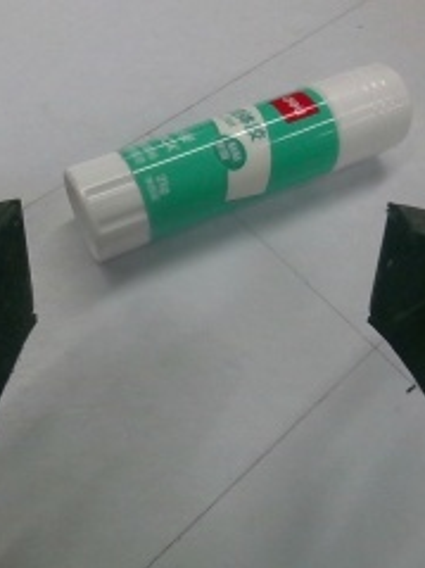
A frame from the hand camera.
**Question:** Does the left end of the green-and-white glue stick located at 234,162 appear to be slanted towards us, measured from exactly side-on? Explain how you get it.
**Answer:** Ends: left 79,222; right 408,95
Axis, right to left (right, down, forward): x=-0.88, y=0.38, z=-0.28
Result: Yes.

